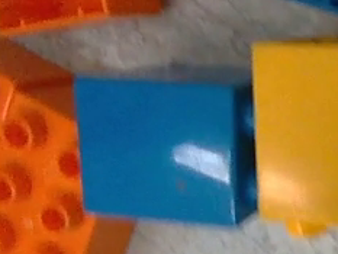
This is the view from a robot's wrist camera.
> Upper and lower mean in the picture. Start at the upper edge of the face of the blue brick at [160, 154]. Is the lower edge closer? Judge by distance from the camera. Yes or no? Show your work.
Normal (right, down, forward): (-0.58, 0.19, -0.79)
Result: no
